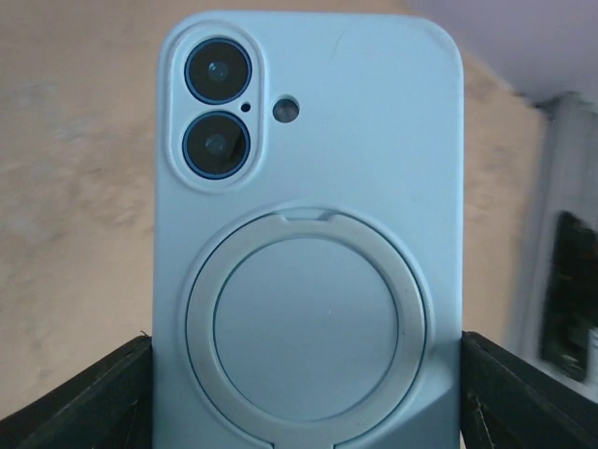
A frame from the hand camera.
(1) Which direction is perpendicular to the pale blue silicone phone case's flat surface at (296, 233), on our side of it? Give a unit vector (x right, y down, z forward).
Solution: [0.02, -0.05, -1.00]
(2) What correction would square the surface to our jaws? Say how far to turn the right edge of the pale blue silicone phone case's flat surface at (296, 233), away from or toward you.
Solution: turn it 2 deg toward me
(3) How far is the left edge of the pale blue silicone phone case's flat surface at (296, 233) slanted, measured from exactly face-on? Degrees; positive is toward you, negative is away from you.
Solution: 1
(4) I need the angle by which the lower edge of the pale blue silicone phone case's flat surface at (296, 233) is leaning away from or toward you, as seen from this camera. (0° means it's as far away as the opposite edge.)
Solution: 1 deg toward
